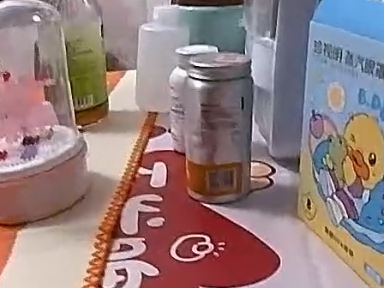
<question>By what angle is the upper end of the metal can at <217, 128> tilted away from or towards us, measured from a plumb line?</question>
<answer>4° away</answer>
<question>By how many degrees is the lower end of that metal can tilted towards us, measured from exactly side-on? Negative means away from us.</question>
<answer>-16</answer>
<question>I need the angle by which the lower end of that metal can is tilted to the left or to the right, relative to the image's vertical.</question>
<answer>2° right</answer>
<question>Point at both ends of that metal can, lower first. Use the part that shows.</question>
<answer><220, 203> and <215, 52></answer>
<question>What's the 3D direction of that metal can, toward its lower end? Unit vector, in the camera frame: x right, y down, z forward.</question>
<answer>(0.07, 0.95, 0.29)</answer>
